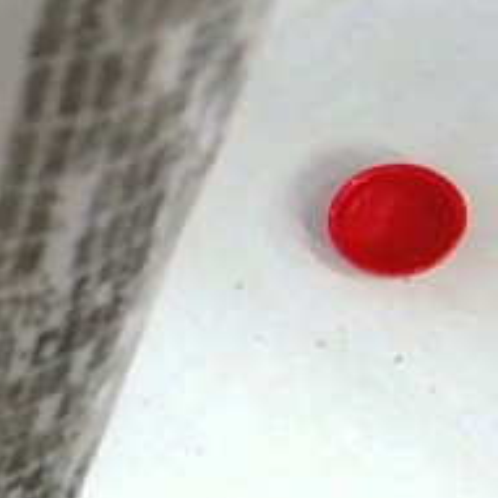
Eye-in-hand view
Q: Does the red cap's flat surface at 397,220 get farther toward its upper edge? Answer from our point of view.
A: Yes.
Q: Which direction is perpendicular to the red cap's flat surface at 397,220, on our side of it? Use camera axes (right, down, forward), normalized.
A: x=-0.08, y=-0.12, z=-0.99
